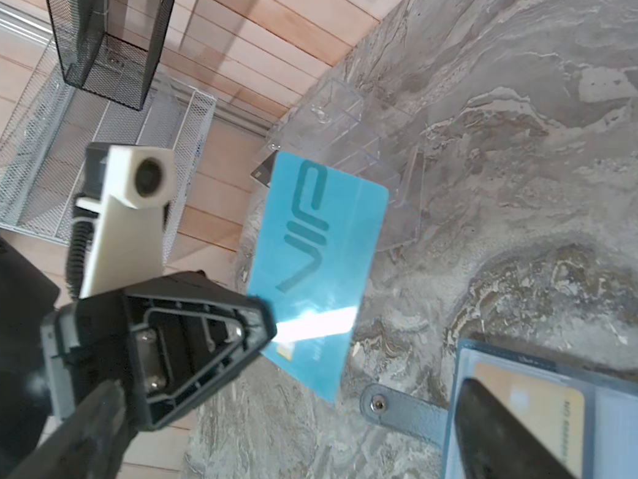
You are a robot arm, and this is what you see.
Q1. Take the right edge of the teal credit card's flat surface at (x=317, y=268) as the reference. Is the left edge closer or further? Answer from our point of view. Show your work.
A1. Normal (right, down, forward): x=-0.50, y=0.14, z=-0.85
Result: Further.

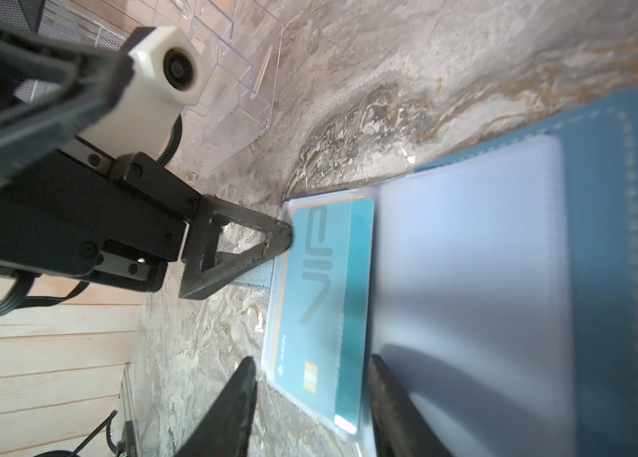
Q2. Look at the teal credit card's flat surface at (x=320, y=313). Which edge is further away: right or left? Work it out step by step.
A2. Normal (right, down, forward): x=-0.71, y=-0.17, z=-0.68
Result: Left.

